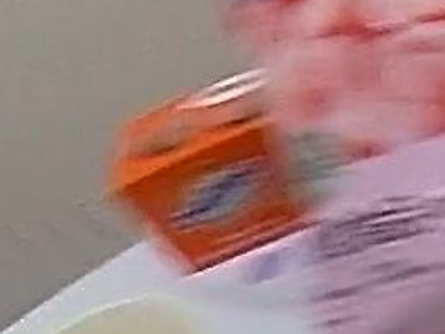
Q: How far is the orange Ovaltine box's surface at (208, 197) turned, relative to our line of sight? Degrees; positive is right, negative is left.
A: -4
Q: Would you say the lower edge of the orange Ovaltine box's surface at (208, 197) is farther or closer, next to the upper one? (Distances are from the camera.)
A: farther
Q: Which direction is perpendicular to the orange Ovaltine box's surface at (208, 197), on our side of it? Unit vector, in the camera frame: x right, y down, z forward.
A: (-0.05, 0.60, -0.80)
